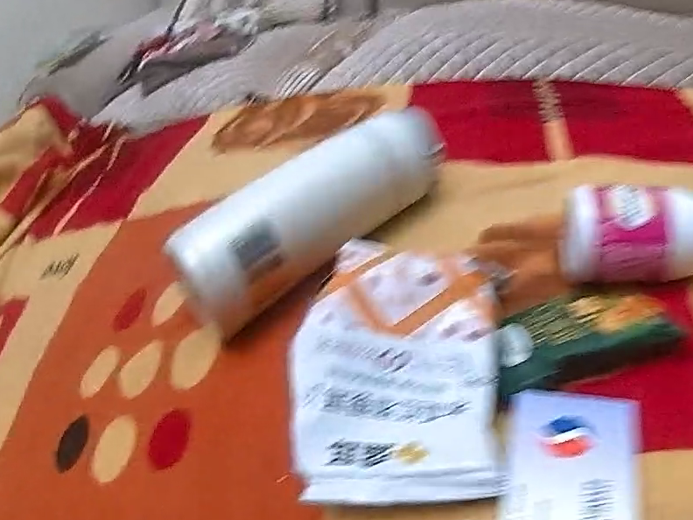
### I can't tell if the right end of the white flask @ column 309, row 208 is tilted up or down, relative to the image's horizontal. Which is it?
Up.

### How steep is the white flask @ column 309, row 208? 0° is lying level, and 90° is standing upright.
0°.

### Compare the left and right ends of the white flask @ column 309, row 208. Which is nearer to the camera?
Left.

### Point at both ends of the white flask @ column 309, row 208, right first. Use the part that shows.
column 439, row 133 and column 189, row 297

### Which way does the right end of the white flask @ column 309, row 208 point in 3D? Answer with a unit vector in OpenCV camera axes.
(0.75, -0.52, 0.40)

